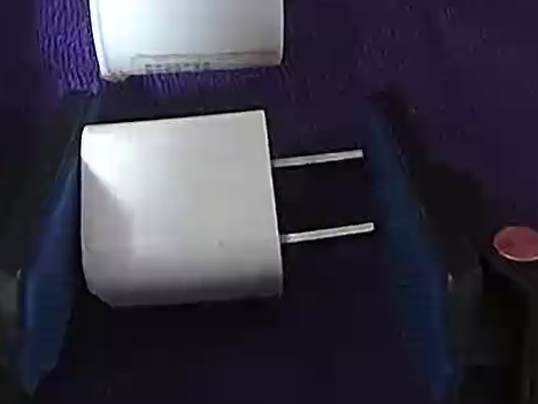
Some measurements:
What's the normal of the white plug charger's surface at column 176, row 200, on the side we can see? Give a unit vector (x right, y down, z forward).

[0.02, -0.10, -0.99]

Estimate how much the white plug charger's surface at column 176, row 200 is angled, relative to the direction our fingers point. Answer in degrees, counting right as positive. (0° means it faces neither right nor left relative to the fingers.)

-3

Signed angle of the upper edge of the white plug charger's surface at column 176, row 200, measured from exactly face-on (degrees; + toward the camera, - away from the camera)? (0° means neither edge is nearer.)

-6

